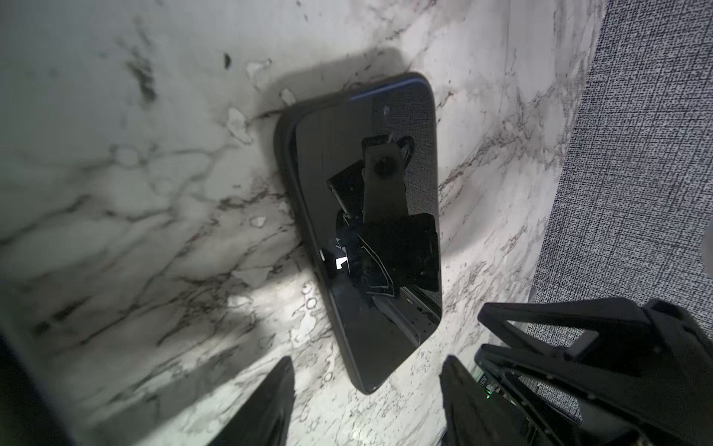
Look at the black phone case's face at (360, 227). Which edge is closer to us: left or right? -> Left.
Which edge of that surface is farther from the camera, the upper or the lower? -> Lower.
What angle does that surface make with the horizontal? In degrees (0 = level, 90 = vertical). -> 8°.
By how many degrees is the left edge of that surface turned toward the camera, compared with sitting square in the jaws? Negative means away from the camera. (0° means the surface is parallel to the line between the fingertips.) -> 35
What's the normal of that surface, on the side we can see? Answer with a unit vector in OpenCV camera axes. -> x=0.55, y=0.29, z=-0.79
